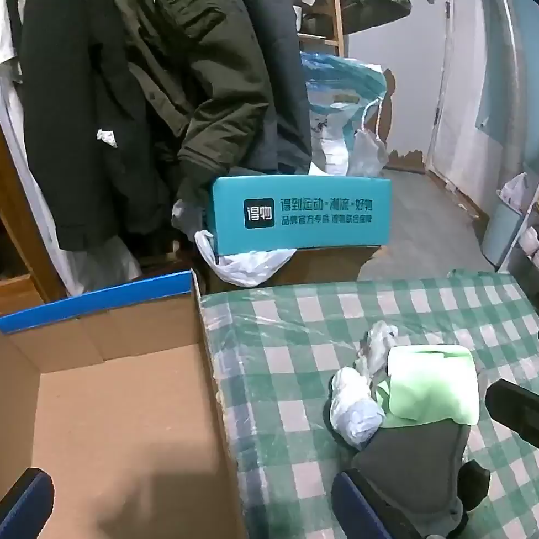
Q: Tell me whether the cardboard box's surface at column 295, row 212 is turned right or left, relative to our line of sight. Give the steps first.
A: Normal (right, down, forward): x=0.29, y=0.36, z=-0.88
Result: right
